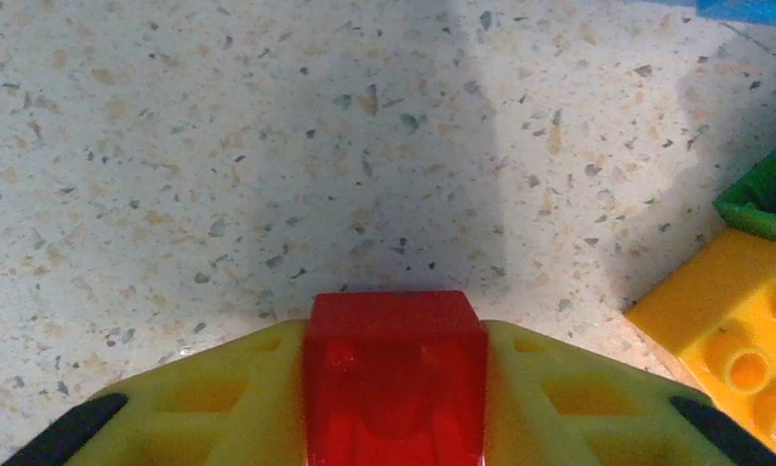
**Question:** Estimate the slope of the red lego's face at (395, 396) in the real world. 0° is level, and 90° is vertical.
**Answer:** 0 deg

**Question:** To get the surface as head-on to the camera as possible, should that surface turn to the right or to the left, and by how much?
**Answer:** turn it left by 4 deg

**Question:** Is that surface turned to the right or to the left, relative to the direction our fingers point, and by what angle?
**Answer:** right by 4 deg

